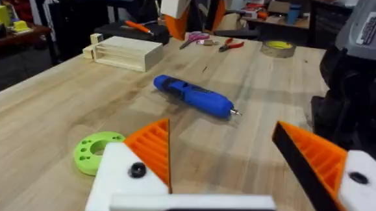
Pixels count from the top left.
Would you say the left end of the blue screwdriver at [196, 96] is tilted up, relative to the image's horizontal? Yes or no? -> yes
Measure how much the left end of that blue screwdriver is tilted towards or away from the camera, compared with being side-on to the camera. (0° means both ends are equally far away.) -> away by 32 degrees
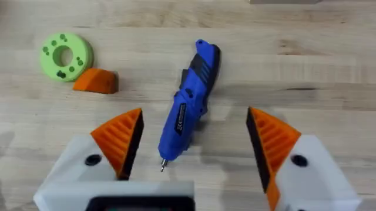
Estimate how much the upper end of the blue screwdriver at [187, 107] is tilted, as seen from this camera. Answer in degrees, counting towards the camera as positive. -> -1
